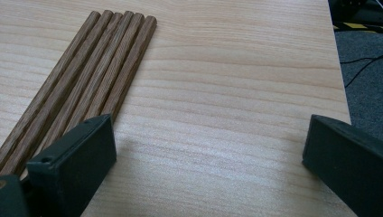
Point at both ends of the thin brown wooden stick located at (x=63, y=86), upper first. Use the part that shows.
(x=109, y=10) and (x=8, y=175)
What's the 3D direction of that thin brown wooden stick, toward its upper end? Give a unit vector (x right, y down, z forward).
x=0.24, y=-0.88, z=0.41
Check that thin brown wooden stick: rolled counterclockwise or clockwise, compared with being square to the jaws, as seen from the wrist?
clockwise
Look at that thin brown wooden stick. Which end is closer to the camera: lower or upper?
the lower end
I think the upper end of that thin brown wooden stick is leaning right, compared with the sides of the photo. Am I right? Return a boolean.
true
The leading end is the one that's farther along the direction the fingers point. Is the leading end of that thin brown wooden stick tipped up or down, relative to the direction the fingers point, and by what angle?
up by 47°
